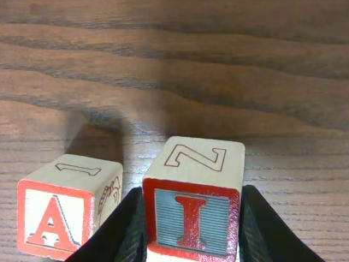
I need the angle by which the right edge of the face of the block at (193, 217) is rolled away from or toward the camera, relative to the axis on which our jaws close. toward by 11 deg
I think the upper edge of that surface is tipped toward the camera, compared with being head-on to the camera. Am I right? yes
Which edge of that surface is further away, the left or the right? left
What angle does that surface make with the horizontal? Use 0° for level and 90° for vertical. 8 deg
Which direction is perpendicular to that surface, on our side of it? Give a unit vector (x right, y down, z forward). x=-0.24, y=0.33, z=-0.91
